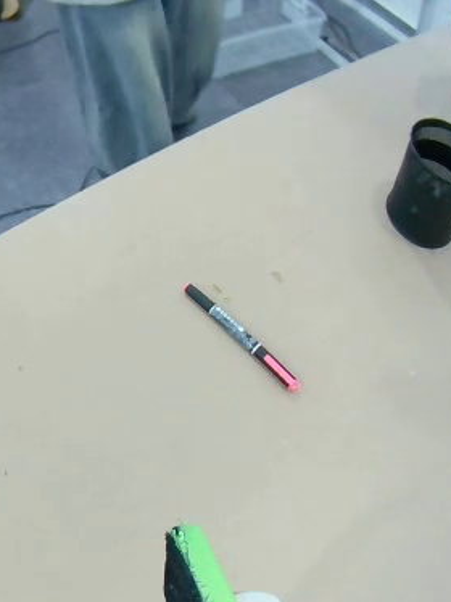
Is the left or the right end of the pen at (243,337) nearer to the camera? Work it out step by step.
Ends: right (298,390); left (185,285)
Axis, left to right (right, down, forward): (0.72, 0.61, -0.32)
Result: right
